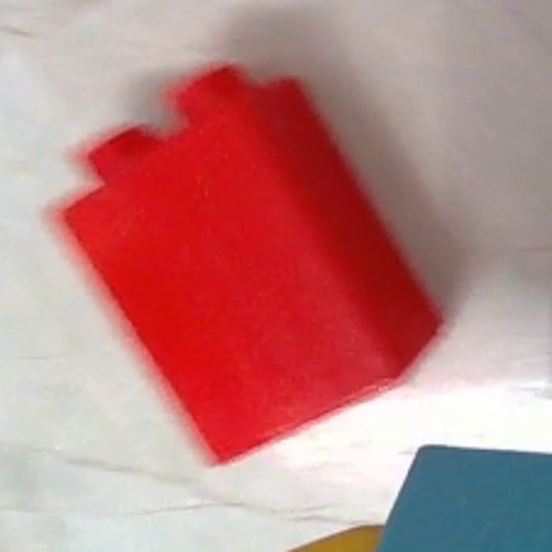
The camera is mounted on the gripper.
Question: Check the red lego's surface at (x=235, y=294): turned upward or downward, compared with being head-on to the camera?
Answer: down

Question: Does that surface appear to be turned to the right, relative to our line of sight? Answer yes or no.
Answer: no

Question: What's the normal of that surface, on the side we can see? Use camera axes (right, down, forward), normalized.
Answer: x=-0.48, y=0.33, z=-0.81

